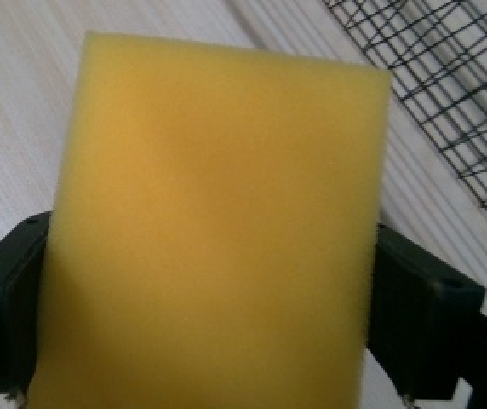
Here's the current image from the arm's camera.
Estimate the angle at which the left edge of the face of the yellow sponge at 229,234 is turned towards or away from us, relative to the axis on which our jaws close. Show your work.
Normal (right, down, forward): [0.18, -0.06, -0.98]
Line between the fingertips: [0.97, 0.01, 0.22]
Result: Away by 2°
